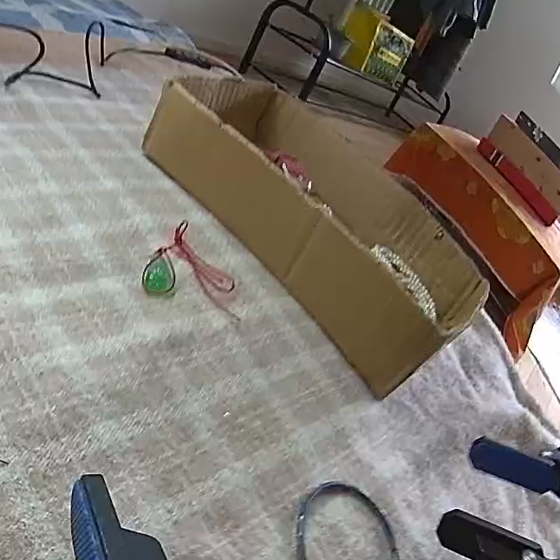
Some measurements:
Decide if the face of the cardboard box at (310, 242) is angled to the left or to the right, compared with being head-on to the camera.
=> Left.
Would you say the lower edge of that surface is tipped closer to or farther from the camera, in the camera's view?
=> Farther.
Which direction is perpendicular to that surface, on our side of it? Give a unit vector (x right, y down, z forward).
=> [-0.55, 0.29, -0.79]
